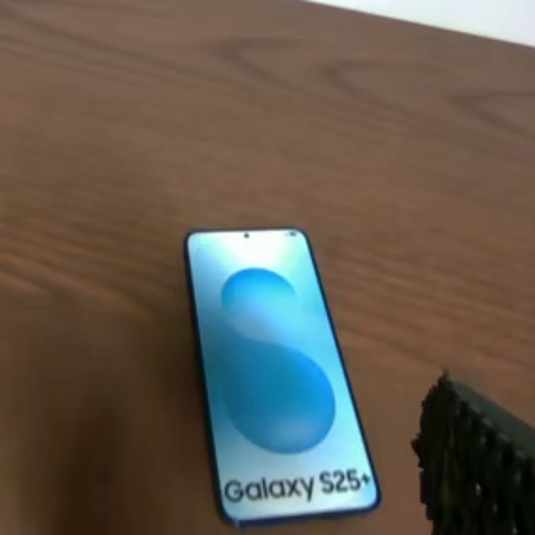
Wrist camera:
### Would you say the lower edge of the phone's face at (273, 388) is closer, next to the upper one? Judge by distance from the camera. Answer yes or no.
Yes

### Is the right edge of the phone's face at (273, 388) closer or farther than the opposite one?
Farther

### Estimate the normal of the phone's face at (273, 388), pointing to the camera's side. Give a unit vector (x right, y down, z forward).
(0.20, -0.55, -0.81)

